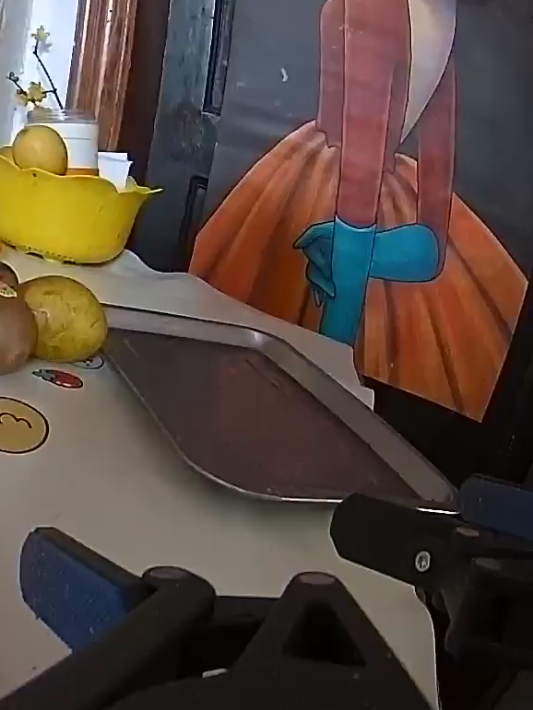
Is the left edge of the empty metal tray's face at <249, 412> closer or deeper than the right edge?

closer

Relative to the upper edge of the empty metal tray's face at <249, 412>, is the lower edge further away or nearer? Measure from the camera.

nearer

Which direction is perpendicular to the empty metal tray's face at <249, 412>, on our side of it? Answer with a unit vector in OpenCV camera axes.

x=0.30, y=-0.92, z=-0.24

